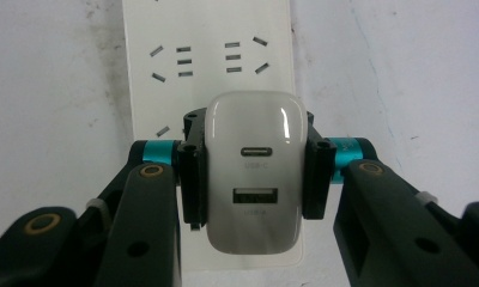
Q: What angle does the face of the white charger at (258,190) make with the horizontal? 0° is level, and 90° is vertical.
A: 6 degrees
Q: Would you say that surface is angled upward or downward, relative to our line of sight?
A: Down
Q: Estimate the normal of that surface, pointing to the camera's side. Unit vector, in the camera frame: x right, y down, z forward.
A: x=0.03, y=0.16, z=-0.99
